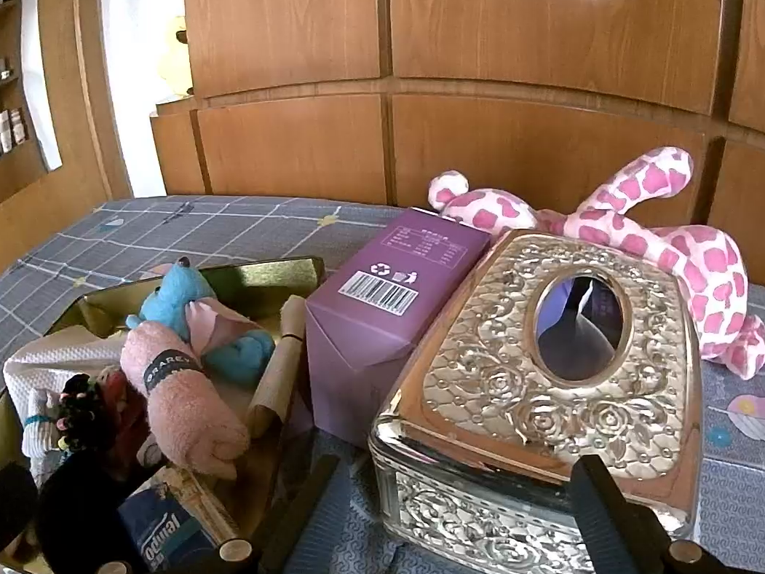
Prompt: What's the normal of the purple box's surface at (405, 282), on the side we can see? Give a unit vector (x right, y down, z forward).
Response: x=0.06, y=-0.79, z=-0.61

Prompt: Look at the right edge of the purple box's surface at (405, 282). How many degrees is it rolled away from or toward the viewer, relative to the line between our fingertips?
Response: 10 degrees away

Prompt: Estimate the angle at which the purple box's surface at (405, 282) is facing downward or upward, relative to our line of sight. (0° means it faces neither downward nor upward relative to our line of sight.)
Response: 53 degrees up

